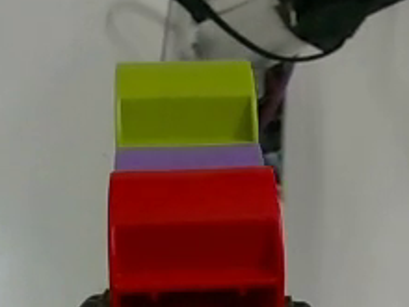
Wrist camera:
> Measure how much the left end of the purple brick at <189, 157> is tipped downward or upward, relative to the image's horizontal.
2° down
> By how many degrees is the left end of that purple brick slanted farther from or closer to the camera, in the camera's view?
9° closer
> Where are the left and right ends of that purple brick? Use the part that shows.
<115, 160> and <262, 155>
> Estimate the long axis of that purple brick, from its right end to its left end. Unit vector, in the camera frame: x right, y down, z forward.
x=-0.98, y=0.03, z=-0.18
